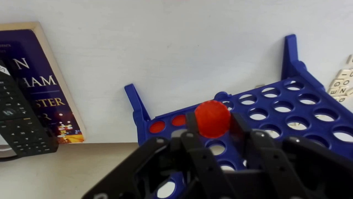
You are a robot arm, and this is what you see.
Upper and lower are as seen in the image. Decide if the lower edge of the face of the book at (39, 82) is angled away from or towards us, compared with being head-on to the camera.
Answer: away
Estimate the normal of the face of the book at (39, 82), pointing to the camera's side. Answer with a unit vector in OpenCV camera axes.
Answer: [0.18, 0.62, -0.77]
